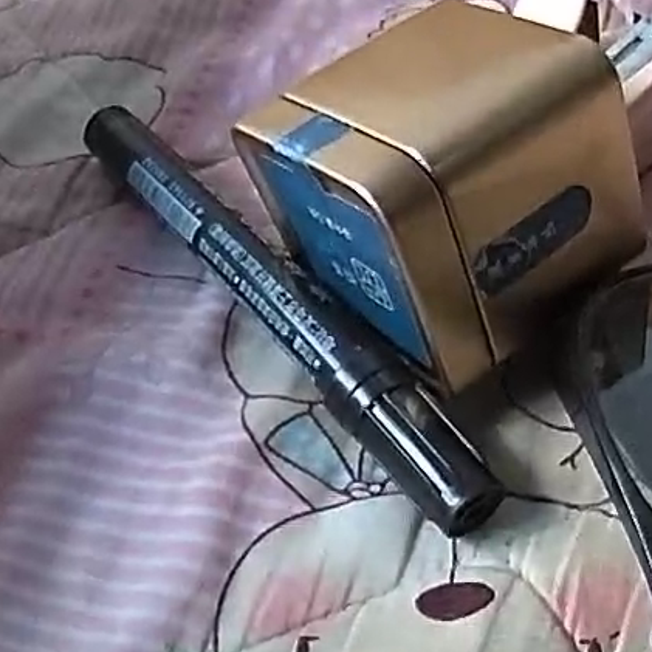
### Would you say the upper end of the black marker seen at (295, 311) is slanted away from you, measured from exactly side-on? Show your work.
Ends: upper (93, 115); lower (484, 520)
Axis, lower to upper (right, down, forward): (-0.58, -0.60, 0.55)
Result: yes

